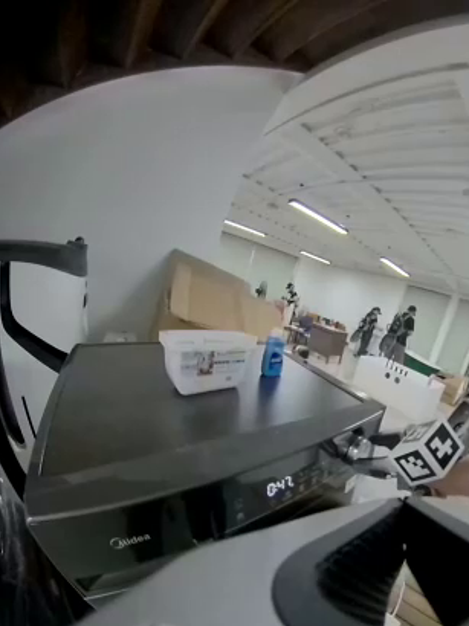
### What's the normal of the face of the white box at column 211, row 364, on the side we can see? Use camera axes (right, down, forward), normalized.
[0.43, 0.24, -0.87]

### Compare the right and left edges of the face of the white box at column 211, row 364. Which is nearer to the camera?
Left.

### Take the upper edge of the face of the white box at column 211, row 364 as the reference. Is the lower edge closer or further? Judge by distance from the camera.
Further.

